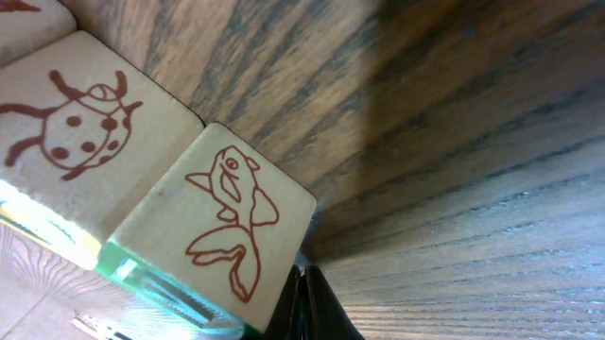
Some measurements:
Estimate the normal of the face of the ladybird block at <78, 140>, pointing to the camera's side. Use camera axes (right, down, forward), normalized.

(0.49, -0.30, -0.82)

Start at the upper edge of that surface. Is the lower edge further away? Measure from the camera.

no

